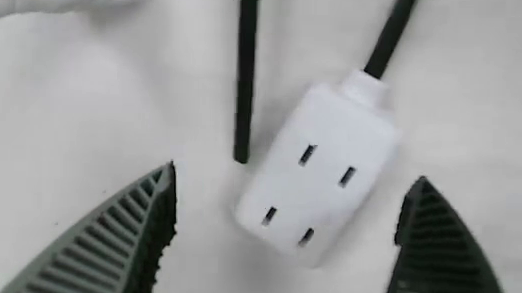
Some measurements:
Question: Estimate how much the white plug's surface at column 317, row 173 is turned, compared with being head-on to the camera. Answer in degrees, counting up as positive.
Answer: -27

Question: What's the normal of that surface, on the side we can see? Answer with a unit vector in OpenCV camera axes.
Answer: (-0.07, 0.40, -0.91)

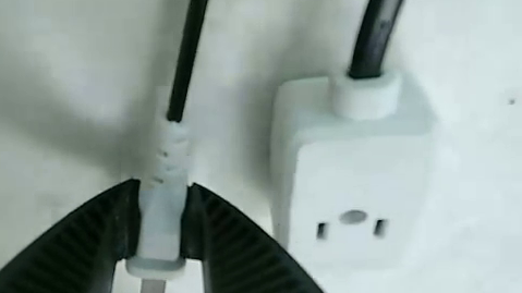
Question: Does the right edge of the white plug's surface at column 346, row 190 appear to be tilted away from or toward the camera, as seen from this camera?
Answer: away from the camera

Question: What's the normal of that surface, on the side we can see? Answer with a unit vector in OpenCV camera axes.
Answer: (0.08, 0.70, -0.71)

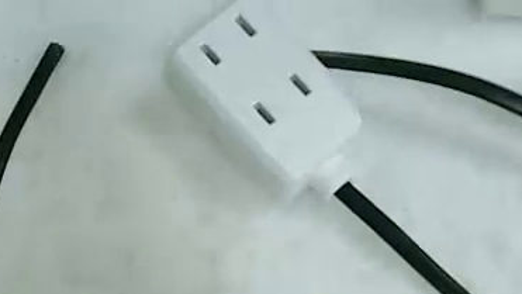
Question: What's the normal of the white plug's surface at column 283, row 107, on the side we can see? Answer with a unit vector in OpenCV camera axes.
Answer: (0.04, -0.32, -0.95)

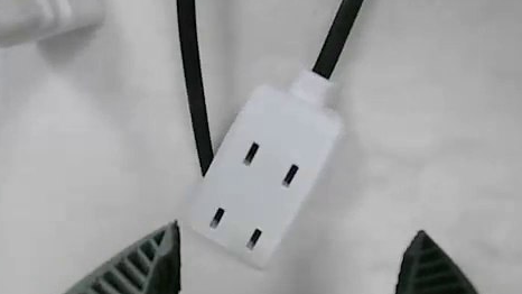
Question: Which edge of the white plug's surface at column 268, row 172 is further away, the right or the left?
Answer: the left edge

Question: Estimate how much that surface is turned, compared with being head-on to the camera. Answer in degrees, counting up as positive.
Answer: -11

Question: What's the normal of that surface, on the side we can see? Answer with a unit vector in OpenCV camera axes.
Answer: (-0.22, 0.13, -0.97)

